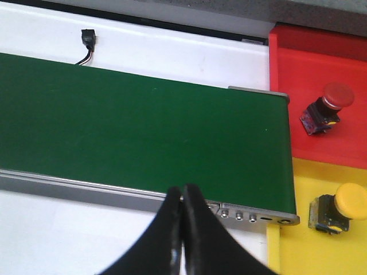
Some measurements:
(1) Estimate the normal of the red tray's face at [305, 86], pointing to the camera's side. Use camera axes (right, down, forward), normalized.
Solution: [0.08, -0.50, -0.86]
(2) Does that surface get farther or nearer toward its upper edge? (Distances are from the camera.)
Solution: farther
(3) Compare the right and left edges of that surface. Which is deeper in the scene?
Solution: the right edge
